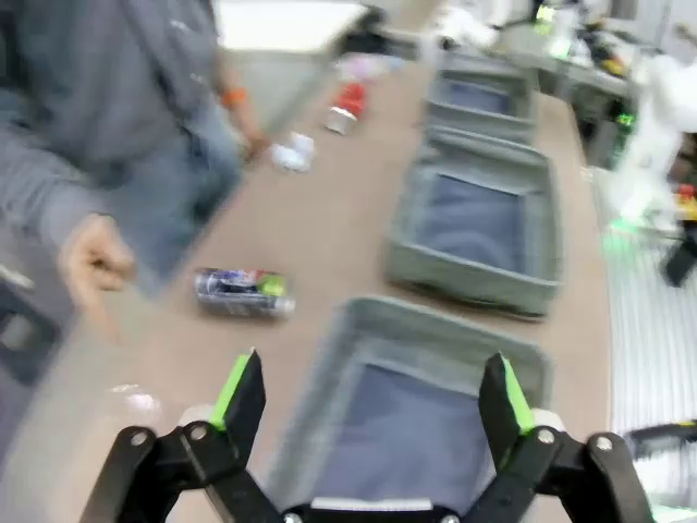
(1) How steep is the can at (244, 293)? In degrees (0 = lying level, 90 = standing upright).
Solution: 1 deg
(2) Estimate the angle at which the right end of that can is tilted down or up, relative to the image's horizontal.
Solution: 6 deg down
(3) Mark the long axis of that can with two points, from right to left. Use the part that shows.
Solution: (295, 299) and (193, 287)
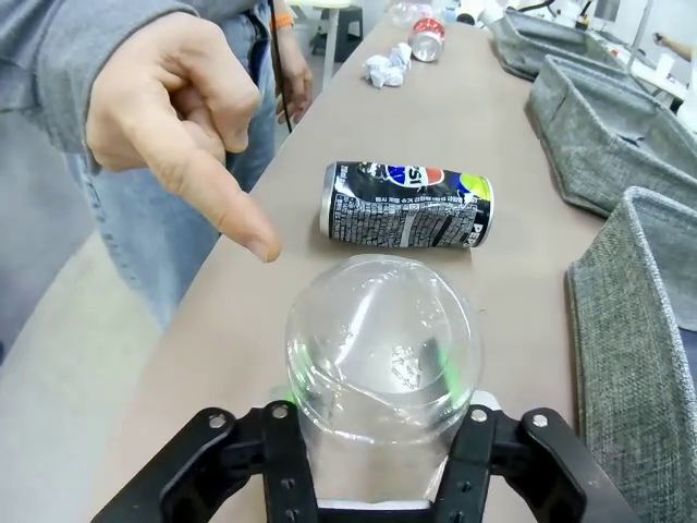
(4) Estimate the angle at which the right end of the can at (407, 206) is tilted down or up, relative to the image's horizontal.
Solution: 5 deg down
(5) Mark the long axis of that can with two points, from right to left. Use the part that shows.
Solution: (493, 215) and (321, 199)
